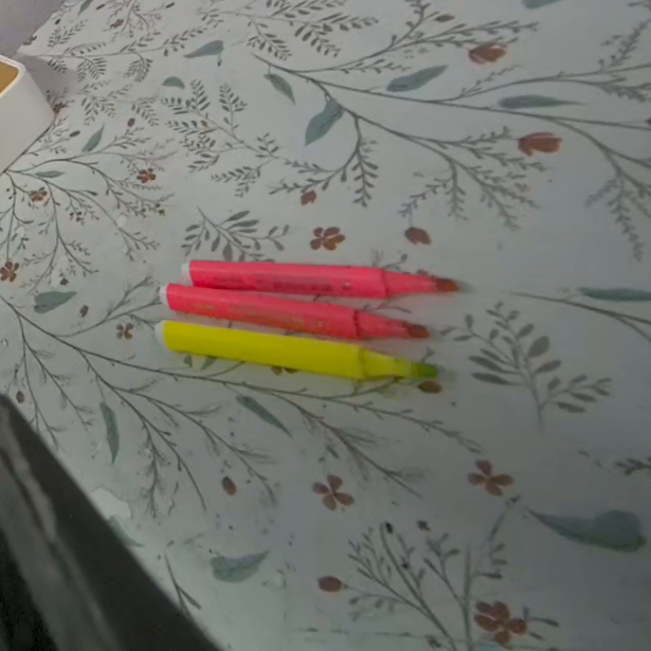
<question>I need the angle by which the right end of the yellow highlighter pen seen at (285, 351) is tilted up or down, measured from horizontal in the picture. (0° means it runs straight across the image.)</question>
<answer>8 degrees down</answer>
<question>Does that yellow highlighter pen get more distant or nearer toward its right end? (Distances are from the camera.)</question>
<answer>nearer</answer>
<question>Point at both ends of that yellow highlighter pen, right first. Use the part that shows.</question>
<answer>(437, 373) and (160, 334)</answer>
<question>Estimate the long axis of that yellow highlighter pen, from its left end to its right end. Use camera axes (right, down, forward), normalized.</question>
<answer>x=0.96, y=0.00, z=-0.27</answer>
